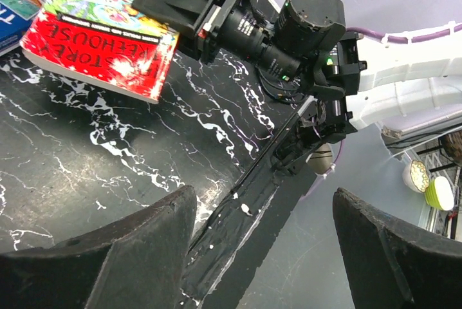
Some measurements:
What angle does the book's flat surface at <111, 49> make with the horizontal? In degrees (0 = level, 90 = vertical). 17°
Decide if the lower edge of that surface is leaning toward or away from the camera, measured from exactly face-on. Toward
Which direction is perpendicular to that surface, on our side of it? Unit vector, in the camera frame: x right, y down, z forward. [0.20, -0.14, -0.97]
